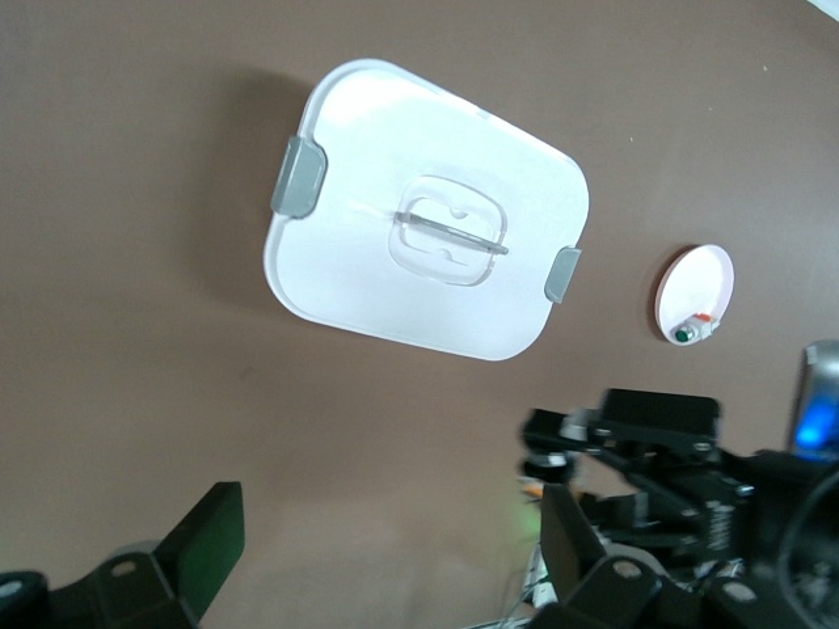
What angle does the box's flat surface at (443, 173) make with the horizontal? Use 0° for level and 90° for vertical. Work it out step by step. Normal (right, down, forward): x=0.41, y=0.31, z=-0.86
Up: x=0.41, y=0.30, z=-0.86
Result: 0°.
